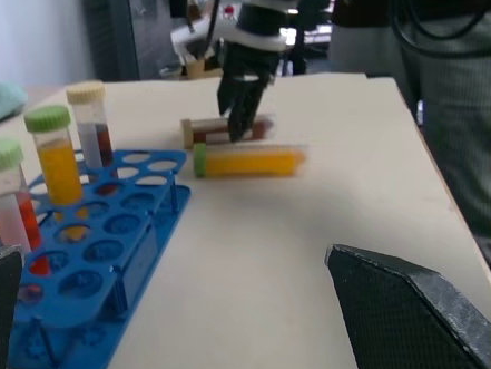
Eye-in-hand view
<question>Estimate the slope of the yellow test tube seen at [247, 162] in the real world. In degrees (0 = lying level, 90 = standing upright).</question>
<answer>3 degrees</answer>
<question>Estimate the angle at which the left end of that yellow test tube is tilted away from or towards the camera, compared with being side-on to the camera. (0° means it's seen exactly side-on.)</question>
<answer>towards by 4 degrees</answer>
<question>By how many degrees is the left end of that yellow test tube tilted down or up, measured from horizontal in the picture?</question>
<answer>down by 1 degree</answer>
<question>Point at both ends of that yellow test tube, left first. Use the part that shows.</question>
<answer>[193, 163] and [304, 162]</answer>
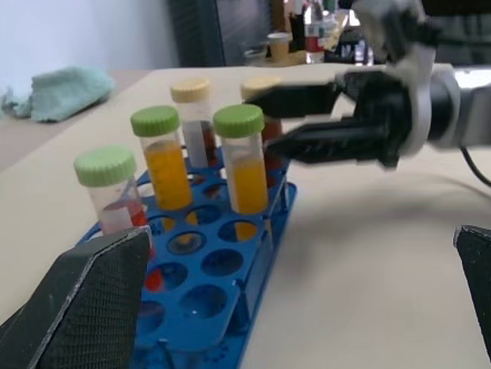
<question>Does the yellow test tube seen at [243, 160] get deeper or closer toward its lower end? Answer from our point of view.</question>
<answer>deeper</answer>
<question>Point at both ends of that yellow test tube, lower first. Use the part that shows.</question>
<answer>[251, 214] and [235, 105]</answer>
